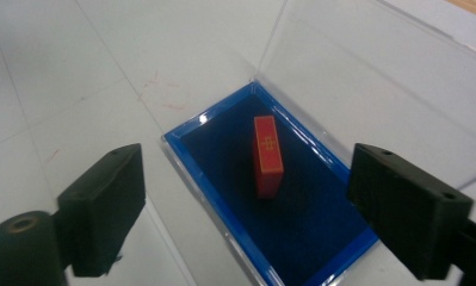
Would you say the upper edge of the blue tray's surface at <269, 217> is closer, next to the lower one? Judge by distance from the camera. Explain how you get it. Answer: Normal (right, down, forward): x=-0.02, y=-0.48, z=-0.88
Result: No
